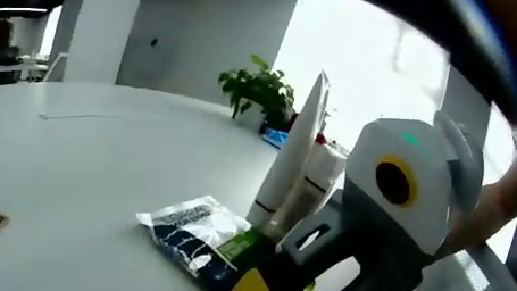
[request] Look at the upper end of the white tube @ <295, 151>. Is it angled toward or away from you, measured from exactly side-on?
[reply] toward
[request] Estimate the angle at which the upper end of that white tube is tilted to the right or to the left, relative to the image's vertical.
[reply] right by 26°
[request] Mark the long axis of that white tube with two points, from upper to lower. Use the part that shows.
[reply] <328, 75> and <254, 226>
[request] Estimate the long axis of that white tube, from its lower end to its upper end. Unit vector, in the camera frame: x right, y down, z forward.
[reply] (0.42, -0.89, -0.19)
